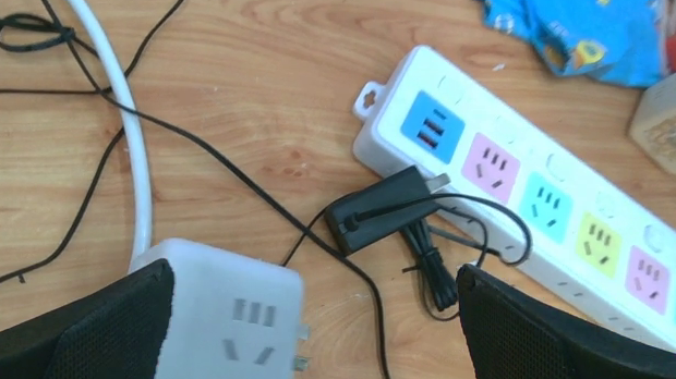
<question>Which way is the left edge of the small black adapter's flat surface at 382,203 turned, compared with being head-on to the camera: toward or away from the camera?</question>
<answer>Toward.</answer>
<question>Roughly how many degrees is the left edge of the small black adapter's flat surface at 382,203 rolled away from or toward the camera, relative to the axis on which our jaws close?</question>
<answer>5° toward.</answer>
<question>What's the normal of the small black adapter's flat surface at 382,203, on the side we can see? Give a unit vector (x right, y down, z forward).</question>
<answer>x=0.13, y=-0.13, z=-0.98</answer>
